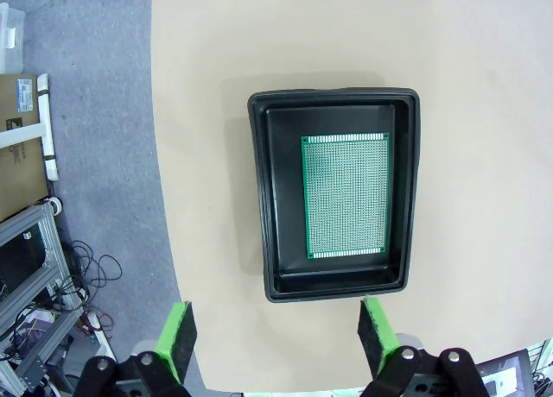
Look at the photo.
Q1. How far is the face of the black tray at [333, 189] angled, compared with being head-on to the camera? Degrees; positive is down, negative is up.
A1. 17

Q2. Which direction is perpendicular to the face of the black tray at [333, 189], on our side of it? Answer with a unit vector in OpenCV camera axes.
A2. (-0.01, 0.31, -0.95)

